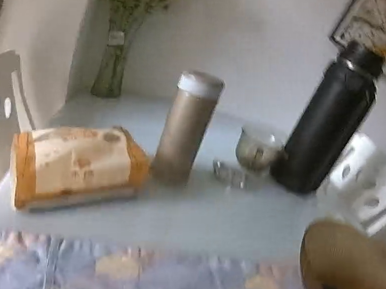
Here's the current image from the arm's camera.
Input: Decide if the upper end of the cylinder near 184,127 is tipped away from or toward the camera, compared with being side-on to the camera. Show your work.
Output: Ends: upper 205,73; lower 165,183
Axis, lower to upper (right, down, forward): (0.31, -0.87, -0.38)
Result: Toward
